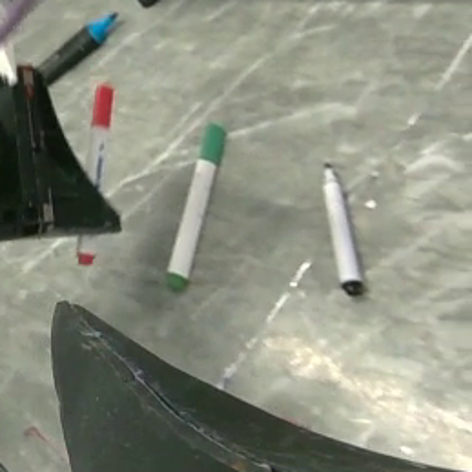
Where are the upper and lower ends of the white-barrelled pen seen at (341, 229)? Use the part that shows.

(328, 164) and (354, 296)

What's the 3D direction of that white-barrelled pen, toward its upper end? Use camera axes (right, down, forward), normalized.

(-0.07, -0.81, 0.59)

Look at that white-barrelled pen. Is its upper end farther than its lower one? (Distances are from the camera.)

Yes.

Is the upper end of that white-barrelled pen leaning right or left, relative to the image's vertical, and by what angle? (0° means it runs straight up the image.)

11 degrees left.

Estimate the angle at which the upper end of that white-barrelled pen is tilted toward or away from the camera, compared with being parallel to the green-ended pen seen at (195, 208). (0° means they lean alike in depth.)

7 degrees away.

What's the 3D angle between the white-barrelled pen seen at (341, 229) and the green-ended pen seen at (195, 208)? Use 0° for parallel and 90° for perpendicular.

18 degrees.

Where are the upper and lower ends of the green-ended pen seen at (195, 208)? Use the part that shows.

(218, 124) and (173, 290)

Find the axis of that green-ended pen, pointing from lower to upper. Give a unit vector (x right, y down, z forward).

(0.20, -0.87, 0.45)

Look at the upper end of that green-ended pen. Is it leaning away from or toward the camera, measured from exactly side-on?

Away.

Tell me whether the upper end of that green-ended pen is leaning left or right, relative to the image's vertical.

Right.

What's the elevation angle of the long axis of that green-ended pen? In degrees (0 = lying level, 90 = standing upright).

0 degrees.

